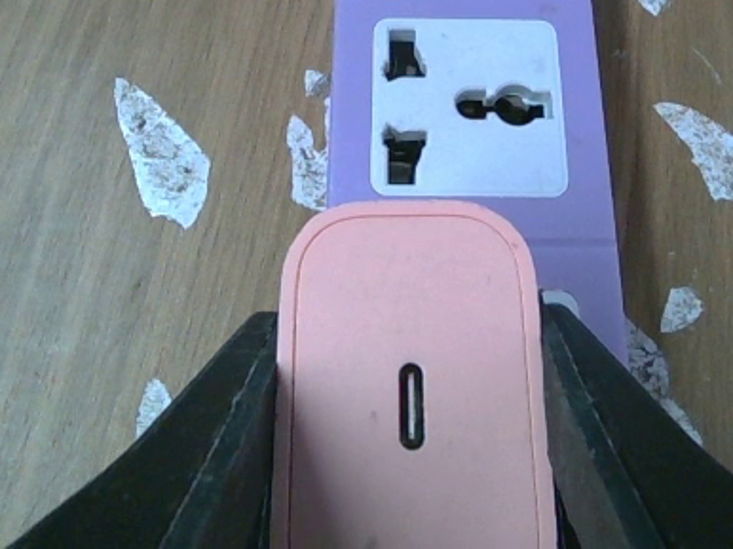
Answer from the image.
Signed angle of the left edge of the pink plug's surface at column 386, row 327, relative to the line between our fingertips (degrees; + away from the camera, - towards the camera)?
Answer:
-1
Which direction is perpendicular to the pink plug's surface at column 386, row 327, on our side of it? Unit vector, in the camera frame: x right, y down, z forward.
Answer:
[-0.03, -0.16, -0.99]
